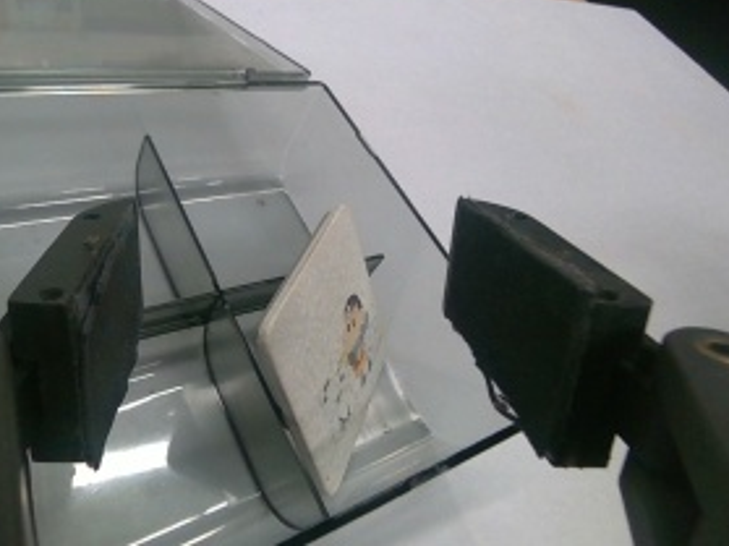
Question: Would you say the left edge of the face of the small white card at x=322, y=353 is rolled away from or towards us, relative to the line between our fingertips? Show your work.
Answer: Normal (right, down, forward): (0.93, -0.02, -0.37)
Line between the fingertips: (0.98, -0.01, 0.22)
Result: towards

